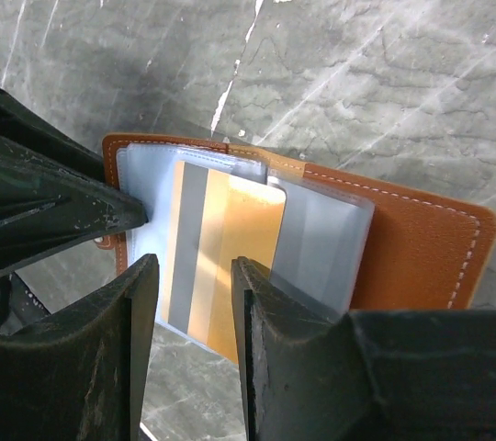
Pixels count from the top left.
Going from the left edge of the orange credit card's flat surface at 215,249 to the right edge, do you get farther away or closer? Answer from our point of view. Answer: closer
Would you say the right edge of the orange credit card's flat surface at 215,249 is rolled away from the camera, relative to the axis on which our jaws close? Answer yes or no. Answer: no
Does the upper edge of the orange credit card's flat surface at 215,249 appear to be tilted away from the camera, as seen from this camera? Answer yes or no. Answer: no
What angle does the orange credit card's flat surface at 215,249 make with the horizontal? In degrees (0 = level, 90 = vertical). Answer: 5 degrees
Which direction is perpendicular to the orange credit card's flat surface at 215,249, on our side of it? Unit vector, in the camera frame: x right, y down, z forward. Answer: (-0.43, 0.25, -0.87)
